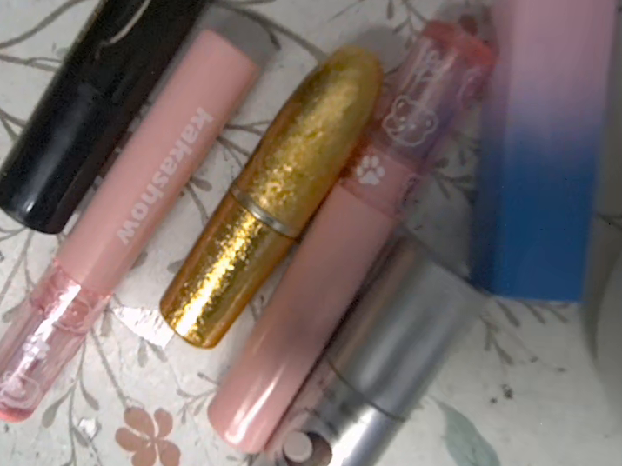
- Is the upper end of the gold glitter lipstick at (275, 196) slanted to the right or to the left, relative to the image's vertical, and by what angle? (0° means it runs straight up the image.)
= right by 33°
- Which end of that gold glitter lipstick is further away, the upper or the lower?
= lower
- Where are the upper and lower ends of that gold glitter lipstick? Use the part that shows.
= (369, 52) and (181, 337)
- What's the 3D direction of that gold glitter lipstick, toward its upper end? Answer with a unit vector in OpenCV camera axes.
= [0.58, -0.80, -0.15]
